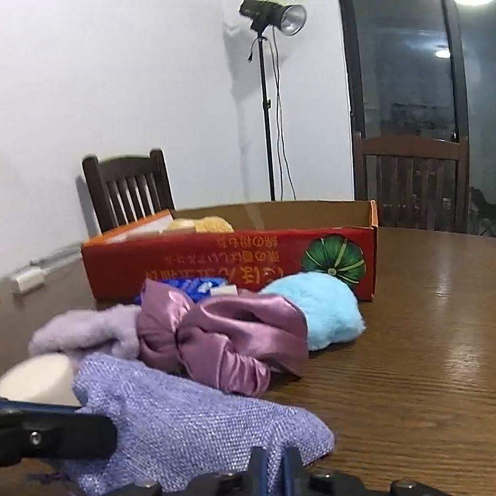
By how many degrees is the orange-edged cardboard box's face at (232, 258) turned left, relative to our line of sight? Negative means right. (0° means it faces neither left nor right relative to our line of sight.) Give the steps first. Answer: Normal (right, down, forward): [-0.29, 0.28, -0.91]
Result: 20
